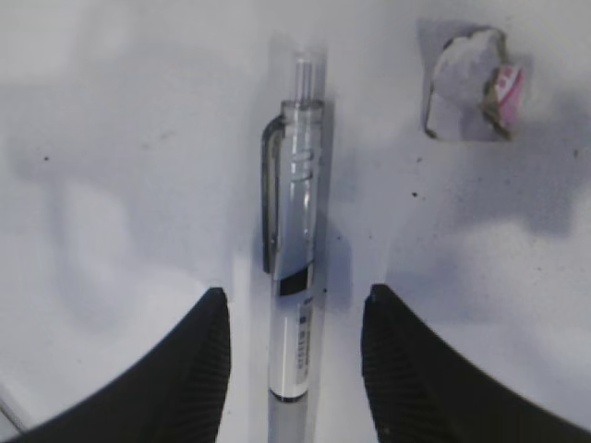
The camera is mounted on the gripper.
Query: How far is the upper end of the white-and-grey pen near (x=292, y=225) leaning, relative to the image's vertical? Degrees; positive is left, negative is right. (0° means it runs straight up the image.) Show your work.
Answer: Ends: upper (x=296, y=55); lower (x=288, y=402)
Result: -1
